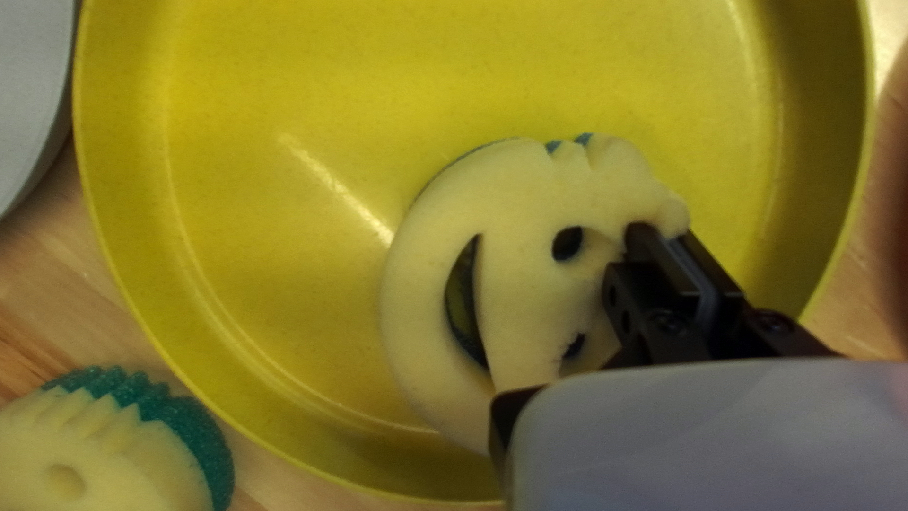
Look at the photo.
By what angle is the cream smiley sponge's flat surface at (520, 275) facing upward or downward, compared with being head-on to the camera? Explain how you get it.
Normal (right, down, forward): [-0.12, 0.22, -0.97]
Result: 15 deg down

